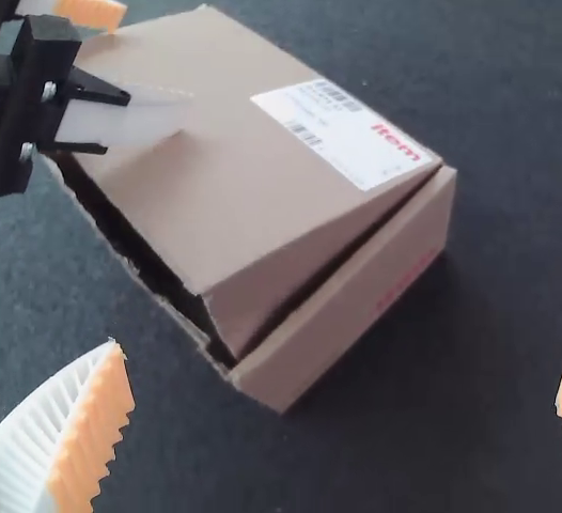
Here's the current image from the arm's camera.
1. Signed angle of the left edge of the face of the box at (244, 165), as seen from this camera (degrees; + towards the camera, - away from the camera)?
1
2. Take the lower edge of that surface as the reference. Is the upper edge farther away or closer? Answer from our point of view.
Farther away.
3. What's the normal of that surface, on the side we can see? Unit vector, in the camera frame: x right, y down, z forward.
x=0.05, y=-0.63, z=-0.77
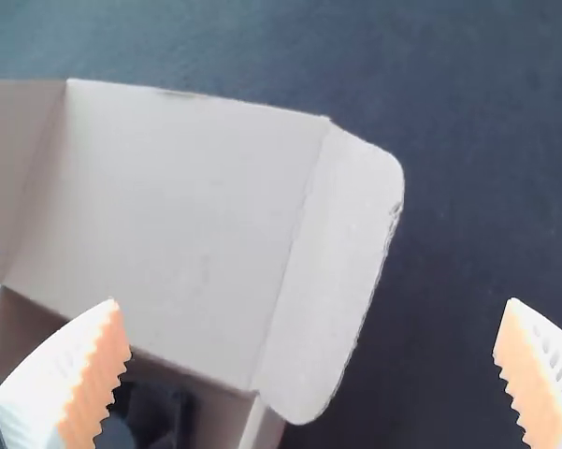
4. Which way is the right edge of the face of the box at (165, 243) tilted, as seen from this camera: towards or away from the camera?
Towards.
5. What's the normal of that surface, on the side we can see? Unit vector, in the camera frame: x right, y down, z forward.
x=-0.20, y=-0.21, z=-0.96
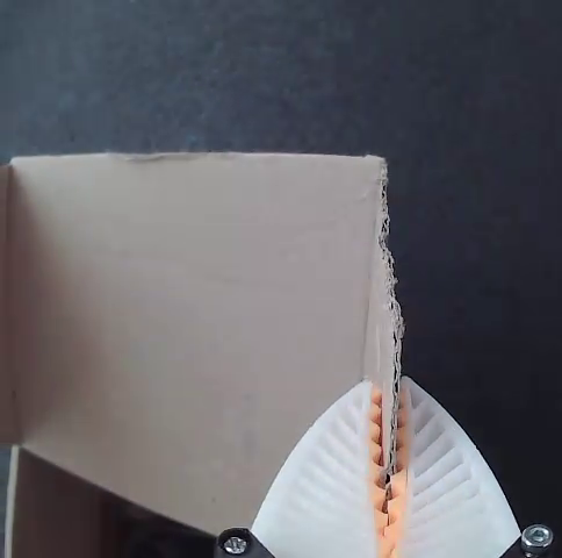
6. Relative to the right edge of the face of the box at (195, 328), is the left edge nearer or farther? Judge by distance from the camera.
Farther.
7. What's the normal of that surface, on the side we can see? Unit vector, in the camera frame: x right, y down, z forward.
x=-0.44, y=0.02, z=-0.90
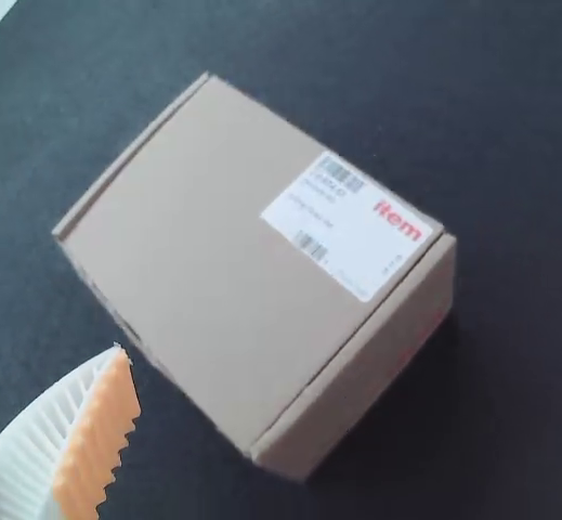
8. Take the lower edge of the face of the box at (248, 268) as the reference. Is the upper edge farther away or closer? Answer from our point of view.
Farther away.
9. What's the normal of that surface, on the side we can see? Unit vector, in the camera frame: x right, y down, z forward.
x=-0.22, y=-0.44, z=-0.87
